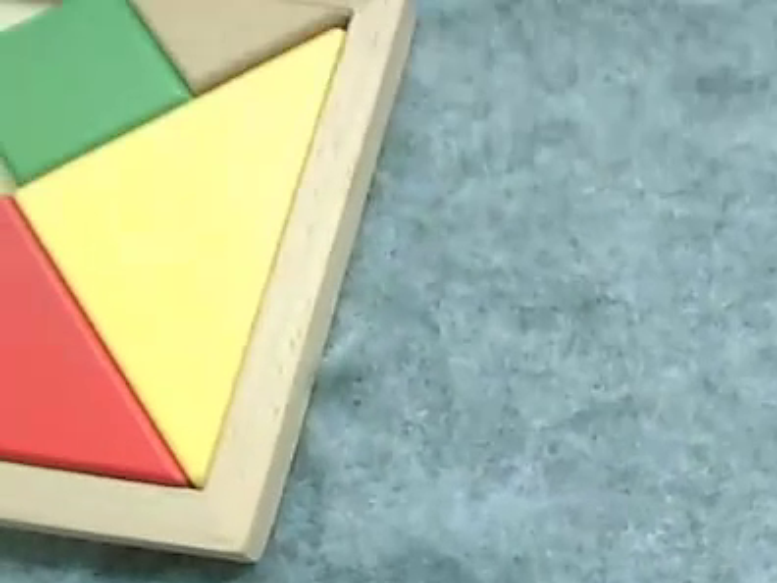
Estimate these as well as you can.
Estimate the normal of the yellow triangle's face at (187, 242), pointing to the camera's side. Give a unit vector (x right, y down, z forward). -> x=-0.19, y=-0.47, z=-0.86
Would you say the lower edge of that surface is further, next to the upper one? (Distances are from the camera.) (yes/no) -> no
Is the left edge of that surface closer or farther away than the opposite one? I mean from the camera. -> farther away
